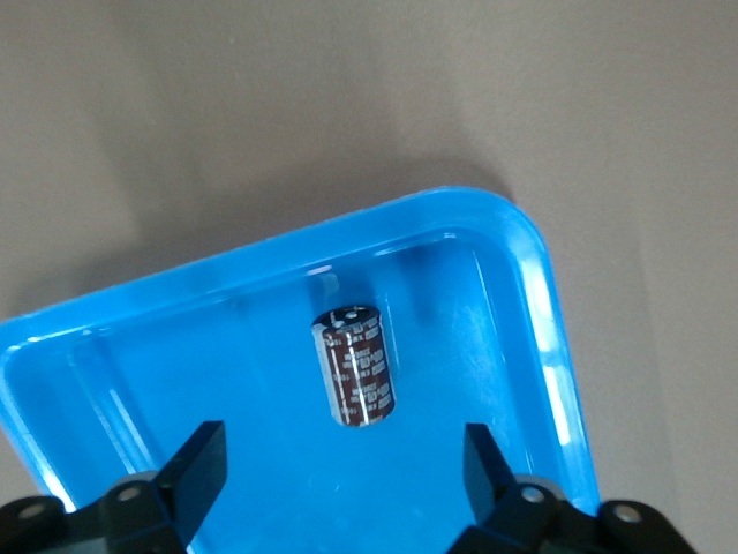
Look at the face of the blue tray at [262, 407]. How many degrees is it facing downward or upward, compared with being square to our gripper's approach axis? 13 deg downward
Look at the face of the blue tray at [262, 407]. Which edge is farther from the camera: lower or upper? the lower edge
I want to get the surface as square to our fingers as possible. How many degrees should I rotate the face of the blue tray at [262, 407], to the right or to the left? turn it 6 deg to the right
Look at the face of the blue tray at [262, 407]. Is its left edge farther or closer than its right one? farther
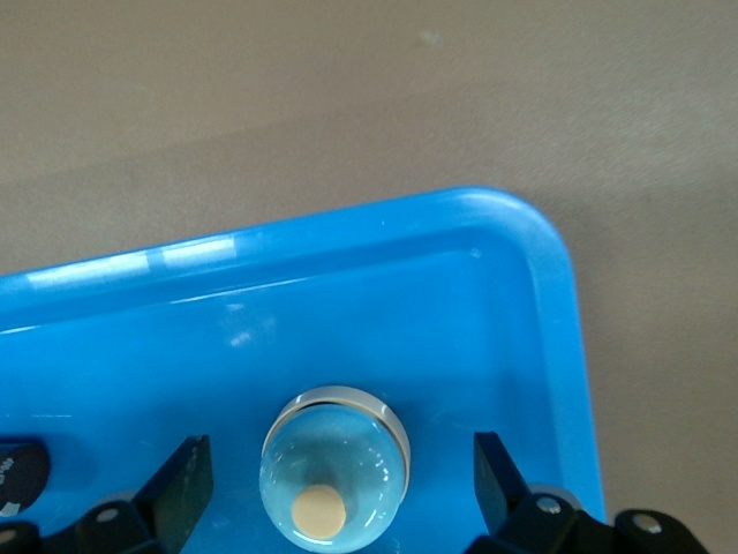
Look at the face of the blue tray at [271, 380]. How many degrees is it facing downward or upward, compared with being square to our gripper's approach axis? 1 deg downward
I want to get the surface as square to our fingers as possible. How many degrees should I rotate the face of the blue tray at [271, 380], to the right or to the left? turn it 5 deg to the right
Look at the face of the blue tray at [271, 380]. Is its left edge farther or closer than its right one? farther
